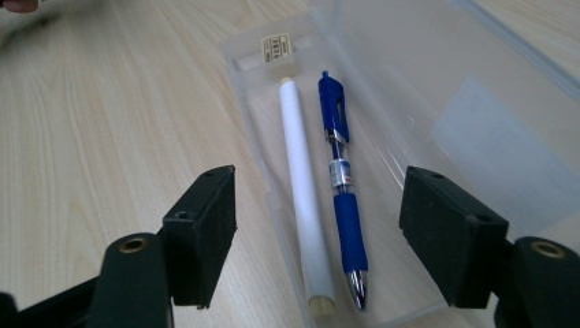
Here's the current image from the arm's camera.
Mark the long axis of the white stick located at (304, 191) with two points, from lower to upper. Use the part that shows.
(323, 314) and (286, 78)
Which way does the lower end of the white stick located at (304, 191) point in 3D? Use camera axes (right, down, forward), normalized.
(0.12, 0.84, -0.53)
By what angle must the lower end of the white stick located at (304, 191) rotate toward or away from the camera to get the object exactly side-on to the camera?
turn it 31° away from the camera
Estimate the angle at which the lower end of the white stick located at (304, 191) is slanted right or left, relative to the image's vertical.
9° right
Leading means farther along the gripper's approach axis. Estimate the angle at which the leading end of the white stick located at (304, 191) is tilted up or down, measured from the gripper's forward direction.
40° up
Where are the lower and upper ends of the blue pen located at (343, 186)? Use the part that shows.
(360, 311) and (328, 71)
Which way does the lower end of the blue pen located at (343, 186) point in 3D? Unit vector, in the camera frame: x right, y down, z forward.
(0.03, 0.86, -0.52)
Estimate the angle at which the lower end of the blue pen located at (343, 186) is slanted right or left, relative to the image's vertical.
8° right
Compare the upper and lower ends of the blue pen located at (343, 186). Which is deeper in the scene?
upper
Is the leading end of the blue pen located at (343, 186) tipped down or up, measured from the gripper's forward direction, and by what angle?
41° up
